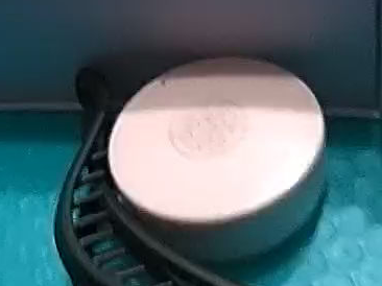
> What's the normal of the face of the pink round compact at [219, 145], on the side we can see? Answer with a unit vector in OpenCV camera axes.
(-0.20, -0.59, -0.78)
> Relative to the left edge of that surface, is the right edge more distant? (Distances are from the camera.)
No.
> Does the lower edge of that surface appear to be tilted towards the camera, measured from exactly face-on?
Yes.
